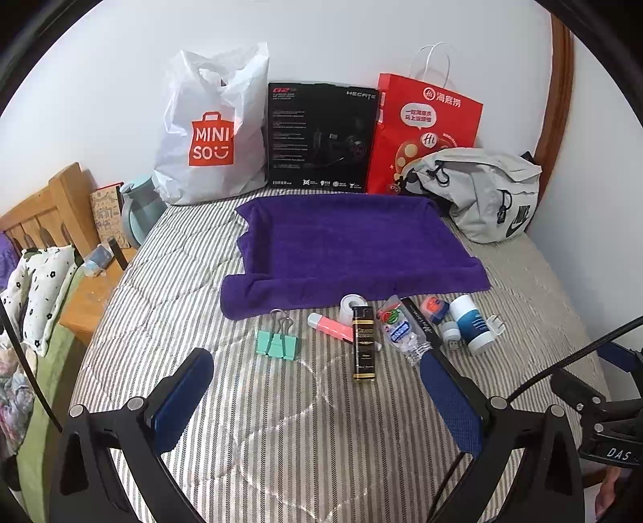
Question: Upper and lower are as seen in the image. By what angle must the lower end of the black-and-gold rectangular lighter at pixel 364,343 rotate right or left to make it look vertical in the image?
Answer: turn it left by 1 degree

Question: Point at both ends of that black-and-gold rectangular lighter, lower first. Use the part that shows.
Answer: 364,380 and 363,306

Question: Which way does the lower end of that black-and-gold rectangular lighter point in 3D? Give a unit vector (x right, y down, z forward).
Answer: [-0.02, 0.92, -0.40]

